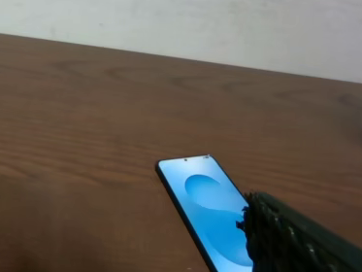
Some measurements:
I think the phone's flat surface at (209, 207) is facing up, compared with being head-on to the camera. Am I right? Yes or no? yes
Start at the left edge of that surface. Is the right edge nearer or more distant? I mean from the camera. more distant
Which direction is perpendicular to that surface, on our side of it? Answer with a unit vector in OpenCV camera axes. x=0.28, y=-0.77, z=-0.58
